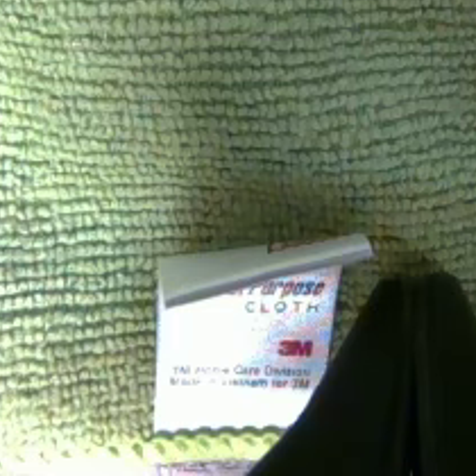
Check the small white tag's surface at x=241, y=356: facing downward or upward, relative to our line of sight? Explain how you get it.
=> Normal (right, down, forward): [-0.04, 0.50, -0.86]
Result: downward
